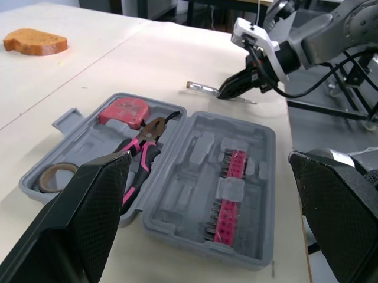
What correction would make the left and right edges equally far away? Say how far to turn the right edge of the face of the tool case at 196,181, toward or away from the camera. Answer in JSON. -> {"turn": "toward", "degrees": 7}
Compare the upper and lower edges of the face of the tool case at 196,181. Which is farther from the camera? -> The upper edge
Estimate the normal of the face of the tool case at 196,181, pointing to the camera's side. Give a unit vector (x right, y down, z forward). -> [0.07, -0.71, -0.70]
